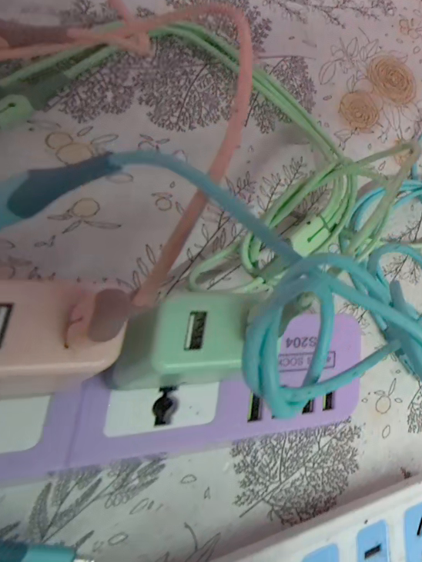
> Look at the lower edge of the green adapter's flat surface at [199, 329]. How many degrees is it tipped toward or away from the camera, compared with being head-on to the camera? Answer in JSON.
{"direction": "toward", "degrees": 7}
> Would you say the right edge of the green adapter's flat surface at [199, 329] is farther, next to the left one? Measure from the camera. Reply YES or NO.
YES
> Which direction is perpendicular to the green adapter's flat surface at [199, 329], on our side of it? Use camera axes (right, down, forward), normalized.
(0.28, -0.17, -0.94)
